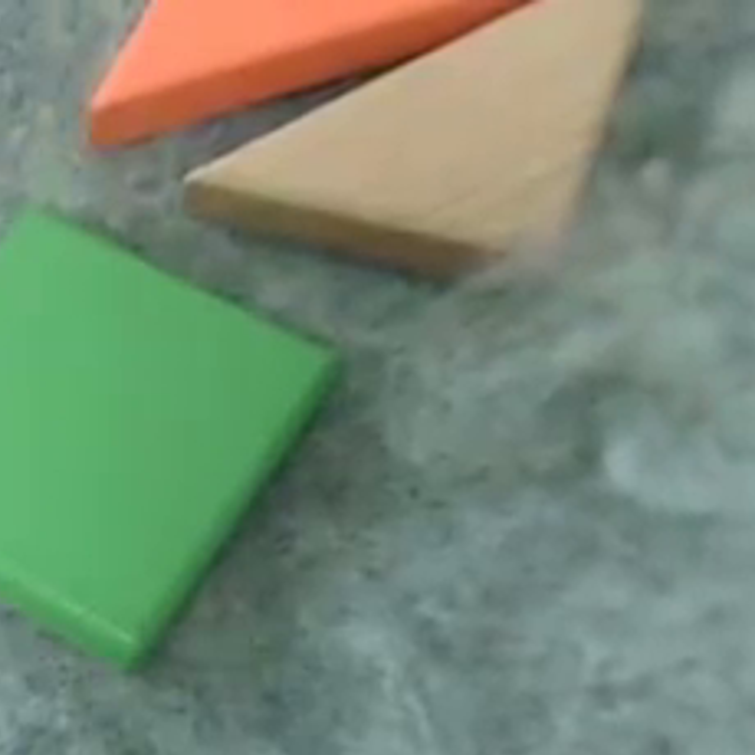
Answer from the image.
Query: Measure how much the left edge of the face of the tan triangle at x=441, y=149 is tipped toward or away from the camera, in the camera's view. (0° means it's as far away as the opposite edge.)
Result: 11° toward
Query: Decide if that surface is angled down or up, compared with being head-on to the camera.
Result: Up
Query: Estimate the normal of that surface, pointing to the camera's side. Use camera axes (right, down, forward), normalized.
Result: (0.15, -0.39, -0.91)
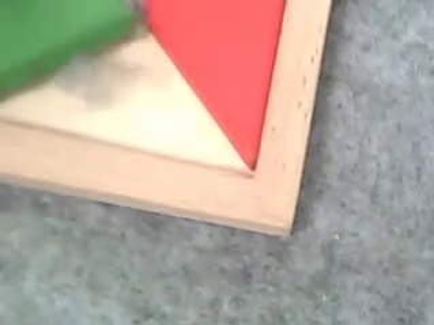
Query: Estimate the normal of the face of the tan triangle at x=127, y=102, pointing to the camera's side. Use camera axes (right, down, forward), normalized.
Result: (-0.07, -0.35, -0.94)
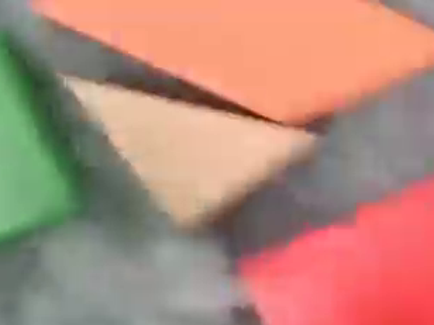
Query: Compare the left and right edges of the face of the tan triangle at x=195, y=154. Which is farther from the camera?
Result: Left
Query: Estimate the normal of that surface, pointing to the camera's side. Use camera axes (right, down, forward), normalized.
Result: (-0.24, 0.07, -0.97)
